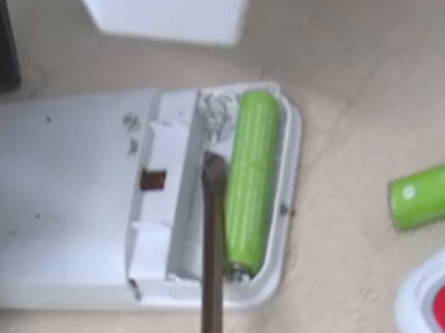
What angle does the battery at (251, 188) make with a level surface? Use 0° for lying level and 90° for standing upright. 2°
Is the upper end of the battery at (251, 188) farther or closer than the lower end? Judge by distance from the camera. Farther
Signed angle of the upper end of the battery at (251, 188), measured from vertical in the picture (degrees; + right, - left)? 6
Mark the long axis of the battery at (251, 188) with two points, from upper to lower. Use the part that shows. (262, 89) and (242, 277)
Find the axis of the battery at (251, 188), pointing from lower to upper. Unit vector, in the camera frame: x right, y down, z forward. [0.11, -0.82, 0.56]
